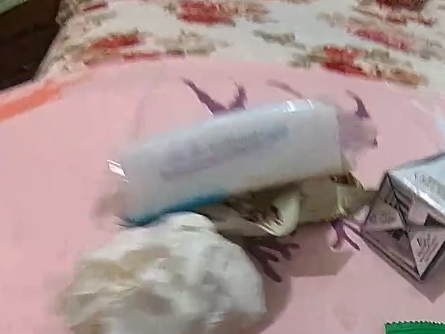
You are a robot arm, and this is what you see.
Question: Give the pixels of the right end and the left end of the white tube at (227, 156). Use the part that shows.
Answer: (344, 131) and (115, 196)

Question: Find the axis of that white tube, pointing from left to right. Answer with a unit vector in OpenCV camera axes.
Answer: (0.97, -0.23, 0.06)

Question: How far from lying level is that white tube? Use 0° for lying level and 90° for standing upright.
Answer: 14°.

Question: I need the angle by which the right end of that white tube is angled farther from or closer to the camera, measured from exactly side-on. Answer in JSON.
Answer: {"direction": "farther", "degrees": 5}

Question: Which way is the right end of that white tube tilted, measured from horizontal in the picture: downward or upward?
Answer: Up.

